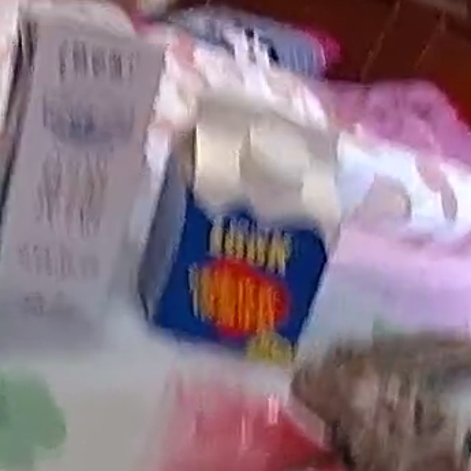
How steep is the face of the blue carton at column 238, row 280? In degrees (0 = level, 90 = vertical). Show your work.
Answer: Normal (right, down, forward): (0.25, 0.31, -0.92)
Up: (0.31, -0.91, -0.26)
Result: 88°
